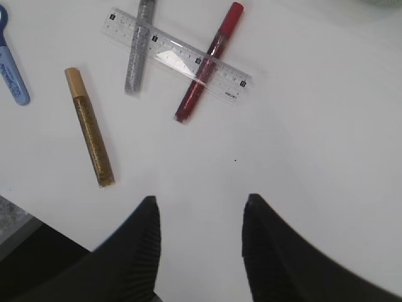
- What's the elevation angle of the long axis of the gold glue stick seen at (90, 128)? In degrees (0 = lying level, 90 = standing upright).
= 1°
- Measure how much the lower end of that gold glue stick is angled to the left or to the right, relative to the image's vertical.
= 17° right
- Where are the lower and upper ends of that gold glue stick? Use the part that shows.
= (107, 185) and (71, 67)
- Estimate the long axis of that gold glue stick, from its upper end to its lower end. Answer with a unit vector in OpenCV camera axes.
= [0.31, 0.95, -0.03]
